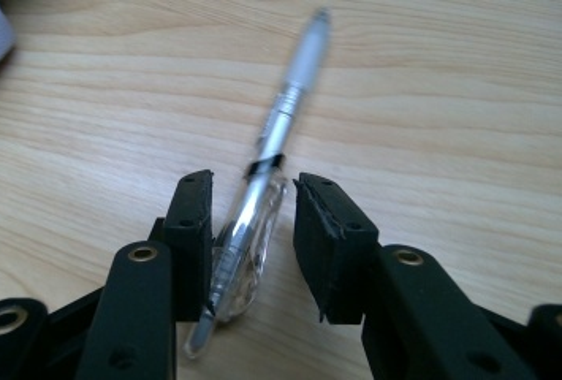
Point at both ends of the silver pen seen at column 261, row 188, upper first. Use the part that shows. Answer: column 317, row 8 and column 206, row 363
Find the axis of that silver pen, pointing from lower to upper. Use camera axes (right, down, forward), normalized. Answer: [0.23, -0.84, 0.49]
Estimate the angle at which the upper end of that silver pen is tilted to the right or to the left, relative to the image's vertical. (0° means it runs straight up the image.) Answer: To the right by 17 degrees.
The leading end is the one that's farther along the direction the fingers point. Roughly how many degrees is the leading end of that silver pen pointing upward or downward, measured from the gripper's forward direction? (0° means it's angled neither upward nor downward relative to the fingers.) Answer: Upward by 44 degrees.
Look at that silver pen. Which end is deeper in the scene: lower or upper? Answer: The upper end.
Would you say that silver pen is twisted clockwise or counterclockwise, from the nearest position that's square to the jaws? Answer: Clockwise.
